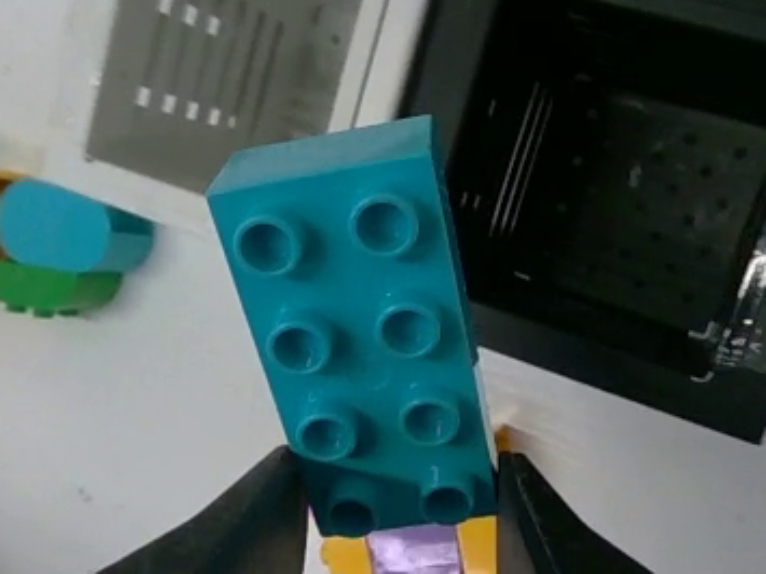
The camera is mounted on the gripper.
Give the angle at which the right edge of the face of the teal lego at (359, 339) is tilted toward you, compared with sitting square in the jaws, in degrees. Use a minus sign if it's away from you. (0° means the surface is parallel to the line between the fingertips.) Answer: 0
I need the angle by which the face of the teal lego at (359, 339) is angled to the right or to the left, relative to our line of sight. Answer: 6 degrees to the left.
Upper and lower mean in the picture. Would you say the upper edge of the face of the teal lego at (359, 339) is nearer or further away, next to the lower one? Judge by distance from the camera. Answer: Nearer.
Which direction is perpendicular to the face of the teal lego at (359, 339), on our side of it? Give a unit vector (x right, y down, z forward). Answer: x=-0.07, y=0.40, z=-0.91
